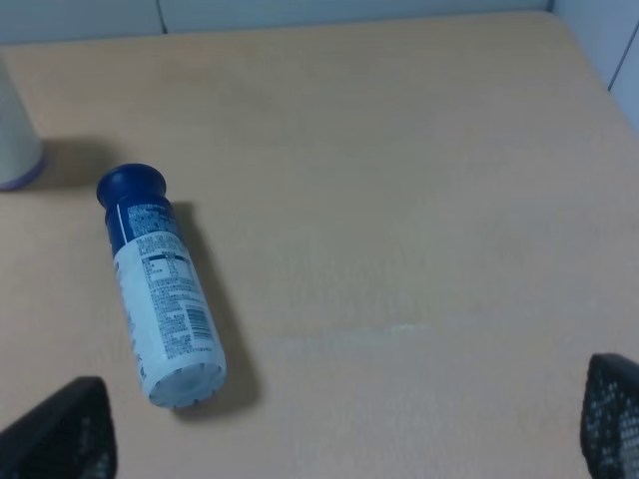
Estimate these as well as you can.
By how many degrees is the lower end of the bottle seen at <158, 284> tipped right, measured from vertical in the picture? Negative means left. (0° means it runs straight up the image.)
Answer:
17
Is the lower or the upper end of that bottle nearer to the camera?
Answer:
Lower.
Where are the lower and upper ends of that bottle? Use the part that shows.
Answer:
<194, 403> and <122, 165>
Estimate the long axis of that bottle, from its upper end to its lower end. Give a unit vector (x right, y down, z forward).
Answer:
x=0.38, y=0.74, z=-0.56
